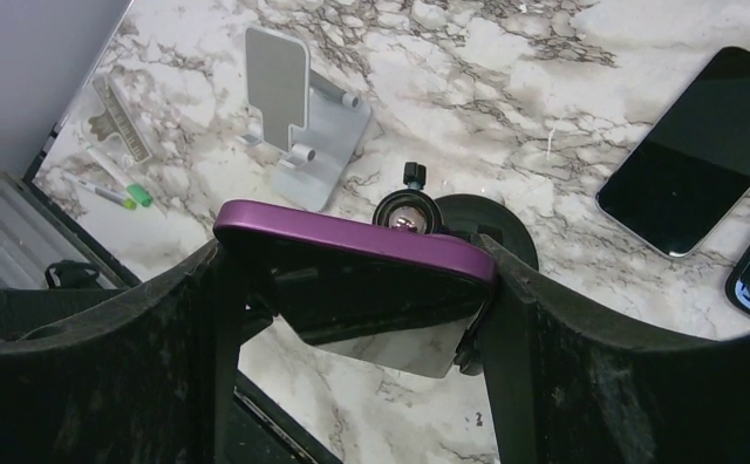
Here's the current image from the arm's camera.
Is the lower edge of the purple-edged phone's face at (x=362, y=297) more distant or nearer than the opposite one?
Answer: More distant
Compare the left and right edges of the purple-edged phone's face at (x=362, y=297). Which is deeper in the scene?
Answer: Left
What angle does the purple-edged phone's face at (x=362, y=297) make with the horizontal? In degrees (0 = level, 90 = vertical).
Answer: 65°
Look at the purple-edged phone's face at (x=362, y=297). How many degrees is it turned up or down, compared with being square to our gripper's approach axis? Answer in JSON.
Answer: {"direction": "down", "degrees": 4}
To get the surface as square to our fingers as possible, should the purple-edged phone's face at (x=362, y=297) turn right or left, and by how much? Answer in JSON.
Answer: {"turn": "right", "degrees": 9}
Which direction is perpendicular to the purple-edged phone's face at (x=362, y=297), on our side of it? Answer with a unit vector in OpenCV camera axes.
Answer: (-0.16, 0.85, -0.50)
